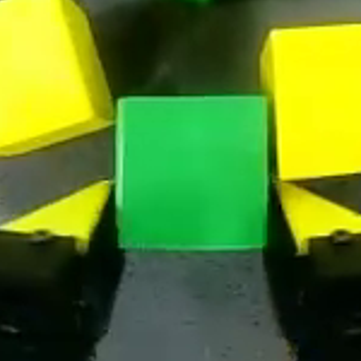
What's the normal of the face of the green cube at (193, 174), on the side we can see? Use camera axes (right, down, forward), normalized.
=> x=-0.06, y=0.09, z=-0.99
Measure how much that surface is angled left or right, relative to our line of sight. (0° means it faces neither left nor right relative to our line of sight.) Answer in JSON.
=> {"direction": "left", "degrees": 2}
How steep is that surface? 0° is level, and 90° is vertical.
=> 2 degrees
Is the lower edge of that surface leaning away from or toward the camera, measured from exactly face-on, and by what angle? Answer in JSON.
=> {"direction": "away", "degrees": 5}
